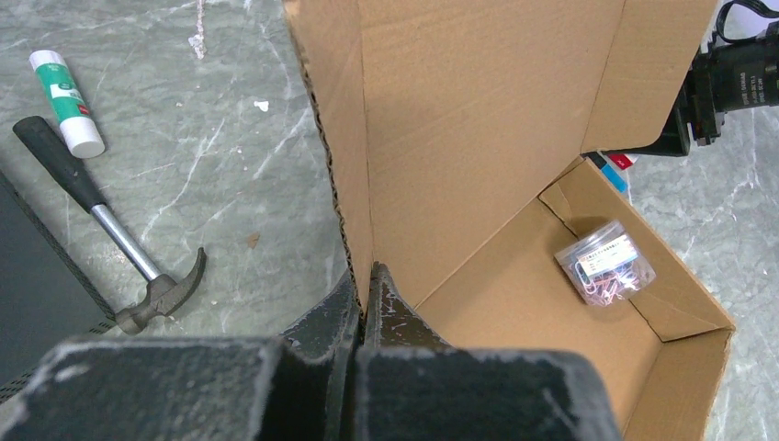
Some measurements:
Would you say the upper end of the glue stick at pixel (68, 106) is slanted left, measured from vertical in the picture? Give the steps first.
Ends: upper (41, 50); lower (92, 157)
Result: yes
